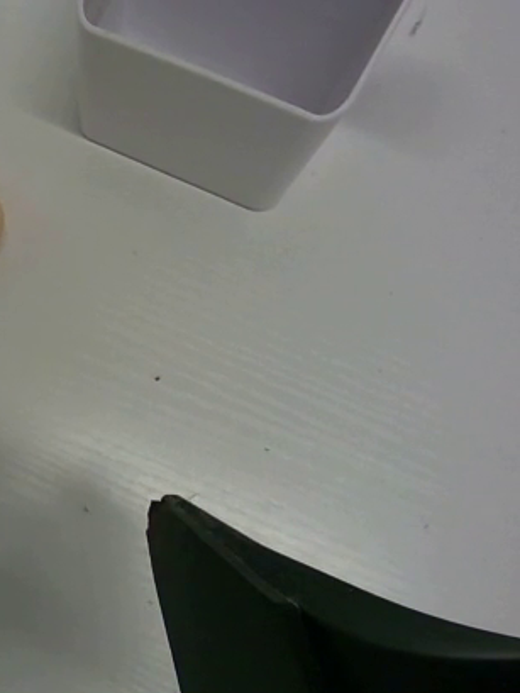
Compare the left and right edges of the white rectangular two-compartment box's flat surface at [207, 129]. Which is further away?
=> the left edge
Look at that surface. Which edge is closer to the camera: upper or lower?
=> the upper edge
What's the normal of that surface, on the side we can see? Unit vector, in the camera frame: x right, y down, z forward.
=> (-0.39, 0.87, -0.31)
